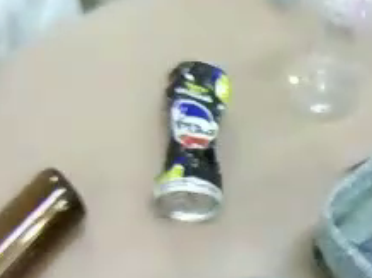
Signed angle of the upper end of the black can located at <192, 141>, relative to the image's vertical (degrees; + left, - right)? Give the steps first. Ends: upper <199, 62>; lower <188, 221>
Result: -4
